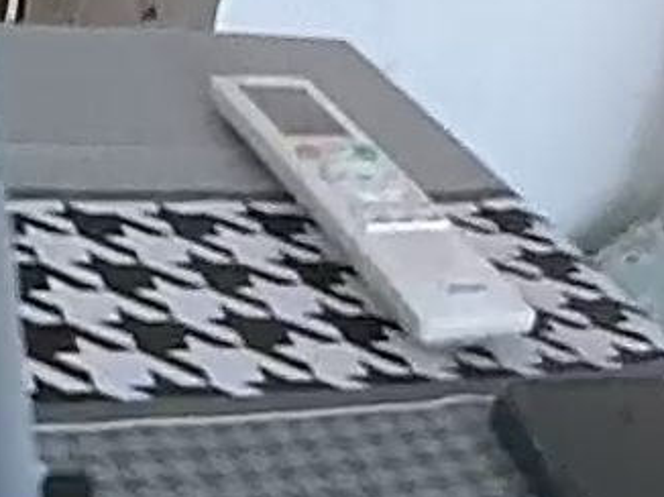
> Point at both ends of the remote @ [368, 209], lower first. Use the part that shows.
[505, 356] and [227, 64]
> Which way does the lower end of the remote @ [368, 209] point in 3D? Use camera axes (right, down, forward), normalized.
(0.46, 0.52, -0.72)
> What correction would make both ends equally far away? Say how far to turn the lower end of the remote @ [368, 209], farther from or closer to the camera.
Turn it 47 degrees farther from the camera.
